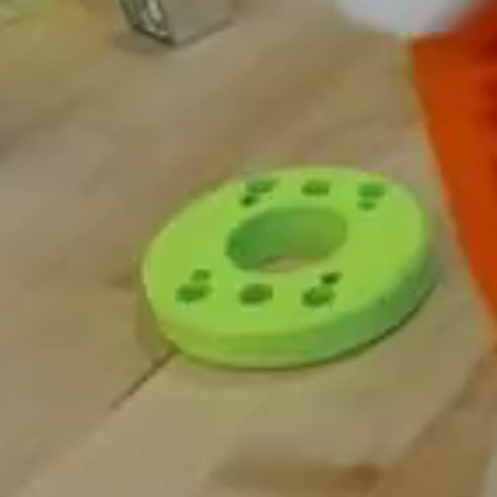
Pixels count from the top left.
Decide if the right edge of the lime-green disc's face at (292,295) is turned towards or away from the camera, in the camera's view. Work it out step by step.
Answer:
Normal (right, down, forward): (-0.21, -0.78, -0.59)
Result: Towards.
